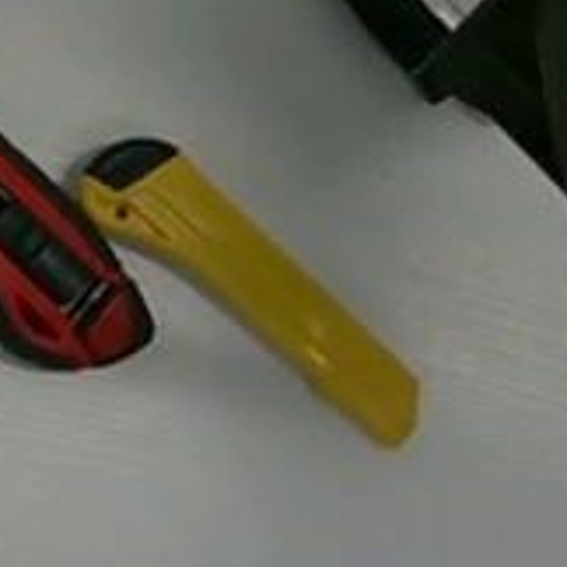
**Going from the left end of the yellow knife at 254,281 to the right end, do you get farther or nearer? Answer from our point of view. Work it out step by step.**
Ends: right 418,421; left 99,148
Axis, left to right (right, down, forward): [0.72, 0.59, 0.35]
Result: Farther.

